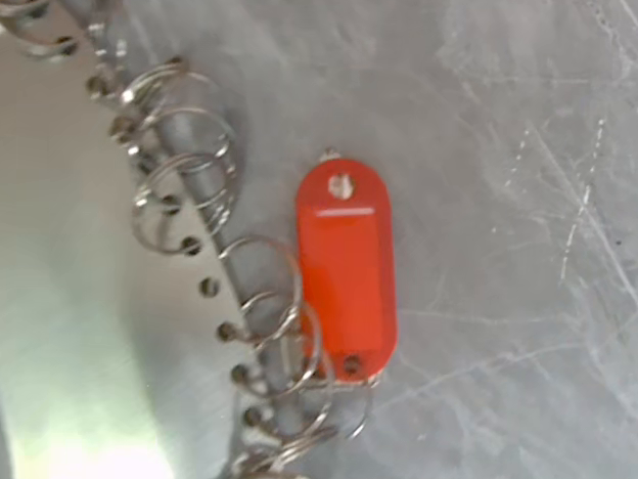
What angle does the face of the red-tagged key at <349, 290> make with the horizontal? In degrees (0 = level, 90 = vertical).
8 deg
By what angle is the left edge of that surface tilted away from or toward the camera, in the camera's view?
away from the camera by 4 deg
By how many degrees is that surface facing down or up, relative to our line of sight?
down by 6 deg
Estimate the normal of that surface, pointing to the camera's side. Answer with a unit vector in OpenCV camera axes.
x=-0.11, y=0.03, z=-0.99
